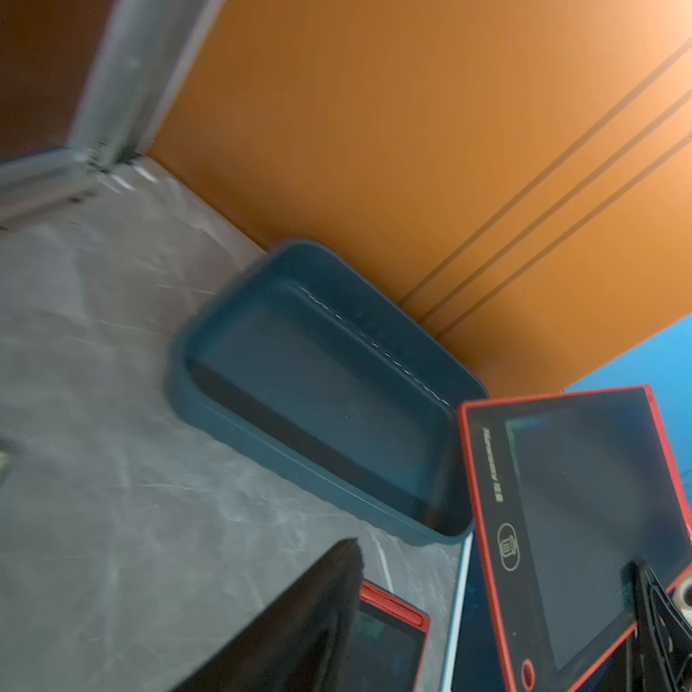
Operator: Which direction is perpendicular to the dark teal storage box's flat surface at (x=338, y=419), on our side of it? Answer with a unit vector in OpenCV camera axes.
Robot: [0.51, -0.46, -0.73]
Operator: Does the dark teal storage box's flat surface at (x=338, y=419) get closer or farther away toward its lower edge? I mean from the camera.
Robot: Closer
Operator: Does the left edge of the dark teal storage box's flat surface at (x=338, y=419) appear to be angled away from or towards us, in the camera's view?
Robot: Towards
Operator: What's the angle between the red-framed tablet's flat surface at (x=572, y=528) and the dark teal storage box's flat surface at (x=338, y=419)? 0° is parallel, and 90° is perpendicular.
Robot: 17 degrees
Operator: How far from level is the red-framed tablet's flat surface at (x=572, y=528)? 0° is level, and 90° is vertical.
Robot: 17 degrees
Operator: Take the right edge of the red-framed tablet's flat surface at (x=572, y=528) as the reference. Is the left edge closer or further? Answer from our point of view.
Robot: Closer
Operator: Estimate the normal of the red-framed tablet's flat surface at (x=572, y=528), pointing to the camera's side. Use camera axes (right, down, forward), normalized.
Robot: [0.28, -0.37, -0.89]
